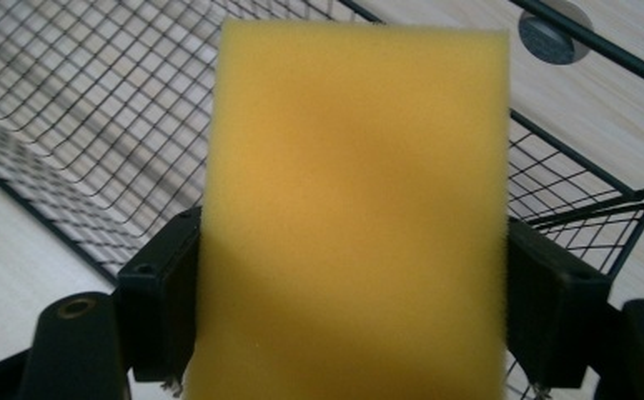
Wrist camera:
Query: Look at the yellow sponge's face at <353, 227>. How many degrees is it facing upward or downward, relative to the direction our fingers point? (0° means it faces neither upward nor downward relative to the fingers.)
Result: 22° up
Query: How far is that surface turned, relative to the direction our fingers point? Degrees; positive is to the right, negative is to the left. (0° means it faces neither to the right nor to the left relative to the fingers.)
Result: -2
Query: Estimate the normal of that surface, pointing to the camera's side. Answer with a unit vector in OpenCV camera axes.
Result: (0.01, -0.06, -1.00)
